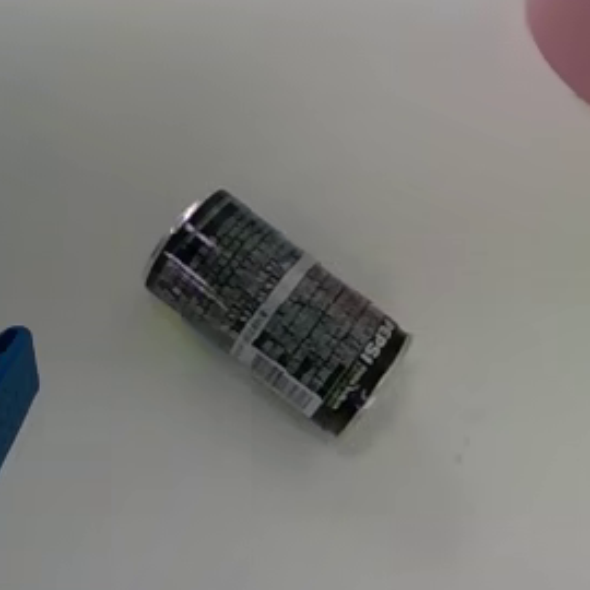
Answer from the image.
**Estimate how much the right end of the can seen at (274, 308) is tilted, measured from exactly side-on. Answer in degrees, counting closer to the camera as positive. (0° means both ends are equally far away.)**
7

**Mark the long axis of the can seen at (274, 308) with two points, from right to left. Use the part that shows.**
(375, 396) and (176, 222)

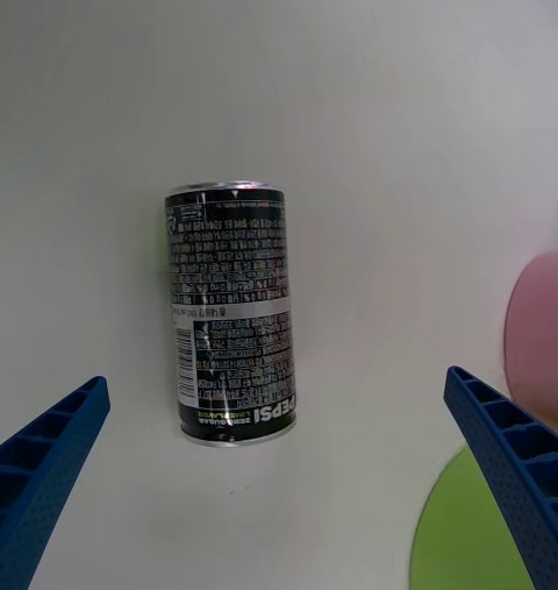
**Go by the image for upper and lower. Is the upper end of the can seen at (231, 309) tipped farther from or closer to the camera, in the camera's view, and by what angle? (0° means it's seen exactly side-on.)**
Closer by 4 deg

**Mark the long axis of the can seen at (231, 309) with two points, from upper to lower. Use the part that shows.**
(226, 182) and (237, 443)

